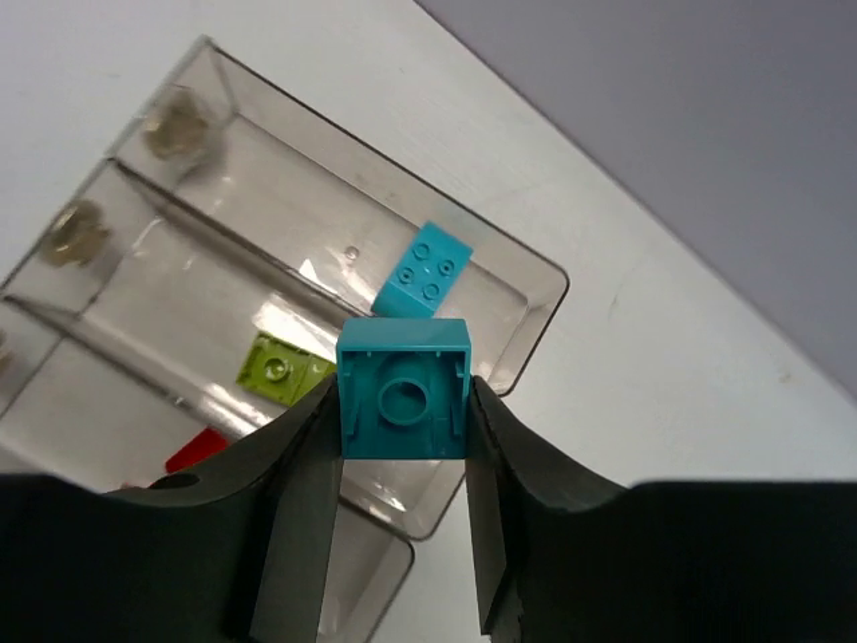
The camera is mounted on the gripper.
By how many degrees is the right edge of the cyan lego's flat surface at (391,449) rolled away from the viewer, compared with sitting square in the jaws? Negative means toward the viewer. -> 2
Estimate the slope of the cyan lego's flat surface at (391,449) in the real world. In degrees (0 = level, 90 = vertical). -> 13 degrees
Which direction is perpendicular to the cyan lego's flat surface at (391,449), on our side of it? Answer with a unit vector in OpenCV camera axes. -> (0.03, 0.02, -1.00)
